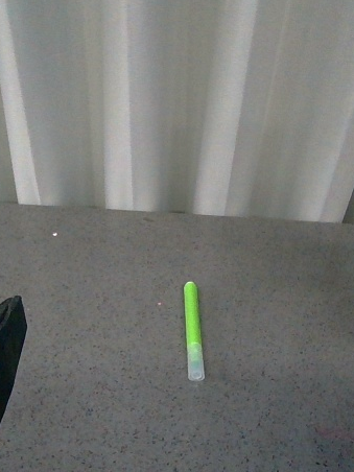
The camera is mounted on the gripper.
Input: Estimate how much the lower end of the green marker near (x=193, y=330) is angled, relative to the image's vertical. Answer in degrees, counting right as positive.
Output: 4
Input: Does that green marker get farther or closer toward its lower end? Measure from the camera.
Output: closer
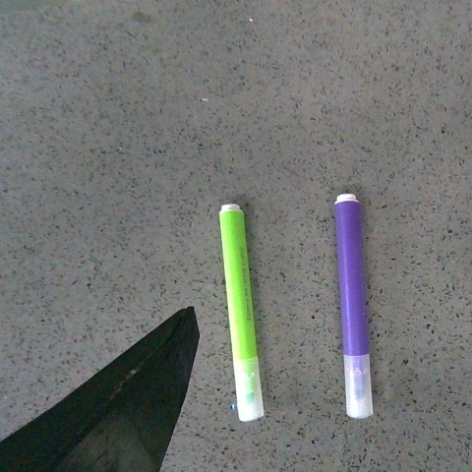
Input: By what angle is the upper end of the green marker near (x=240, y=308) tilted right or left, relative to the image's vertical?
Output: left by 5 degrees
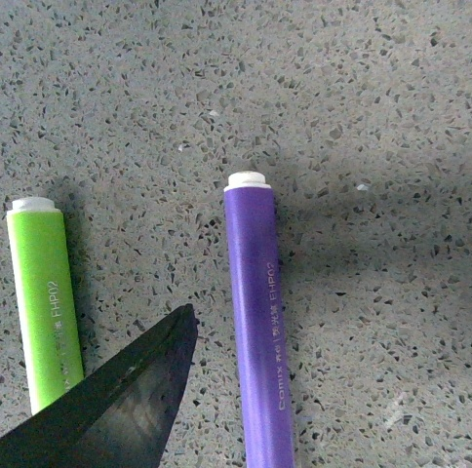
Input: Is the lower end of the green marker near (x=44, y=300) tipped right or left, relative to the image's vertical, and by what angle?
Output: right by 8 degrees
